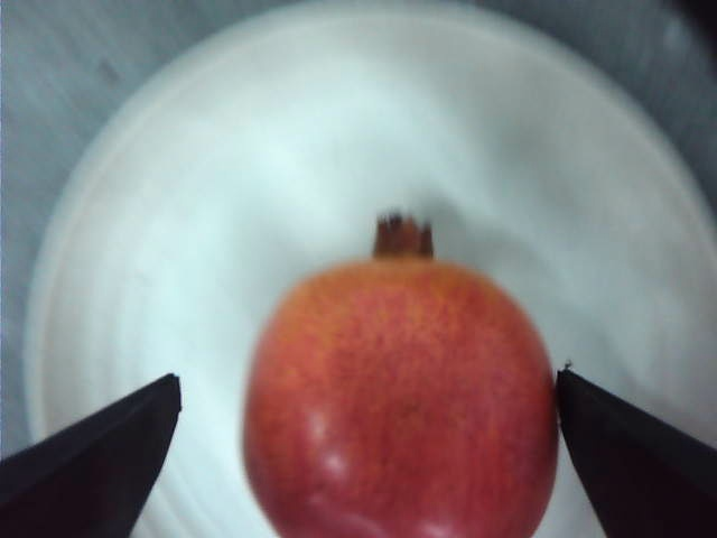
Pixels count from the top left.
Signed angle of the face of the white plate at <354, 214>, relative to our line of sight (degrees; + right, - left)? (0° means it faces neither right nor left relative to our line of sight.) -6
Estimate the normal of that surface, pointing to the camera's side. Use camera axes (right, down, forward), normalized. x=-0.10, y=-0.01, z=-0.99
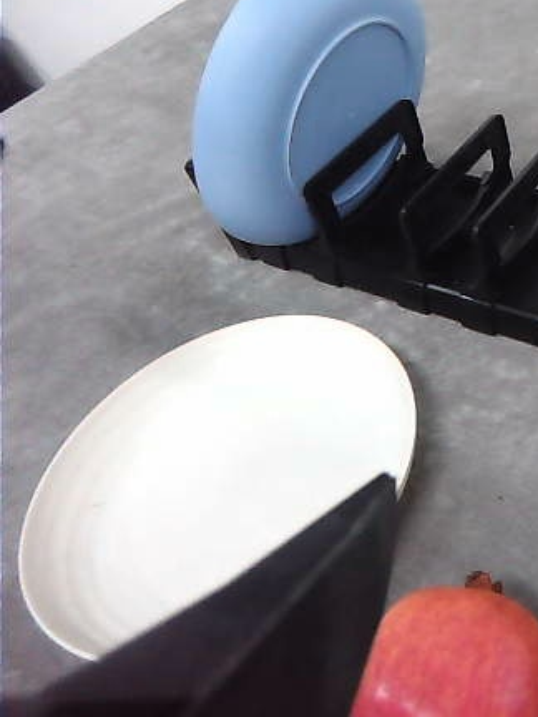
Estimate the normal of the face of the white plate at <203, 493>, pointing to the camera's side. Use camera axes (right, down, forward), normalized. x=-0.41, y=-0.65, z=-0.63
